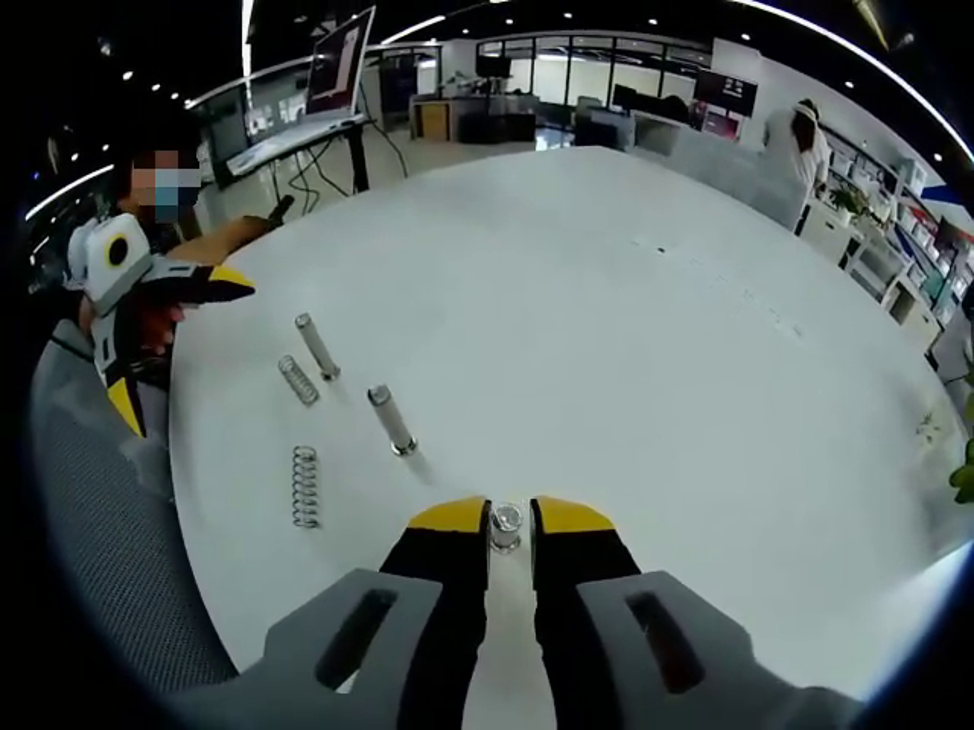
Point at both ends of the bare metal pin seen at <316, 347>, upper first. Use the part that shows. <300, 315> and <334, 378>
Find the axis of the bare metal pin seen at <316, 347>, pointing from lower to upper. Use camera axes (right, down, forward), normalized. [0.00, -0.63, -0.78]
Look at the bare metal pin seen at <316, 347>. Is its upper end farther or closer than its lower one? Closer
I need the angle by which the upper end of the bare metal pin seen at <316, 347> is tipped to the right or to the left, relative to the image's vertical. 28° left
